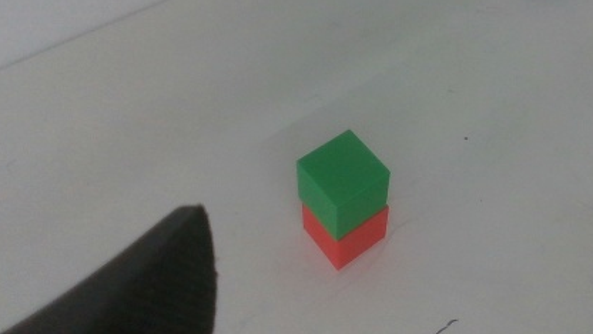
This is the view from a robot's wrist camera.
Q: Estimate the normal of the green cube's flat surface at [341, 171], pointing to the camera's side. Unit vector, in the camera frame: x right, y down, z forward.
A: [0.01, -0.49, -0.87]
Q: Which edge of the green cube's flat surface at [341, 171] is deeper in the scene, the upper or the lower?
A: upper
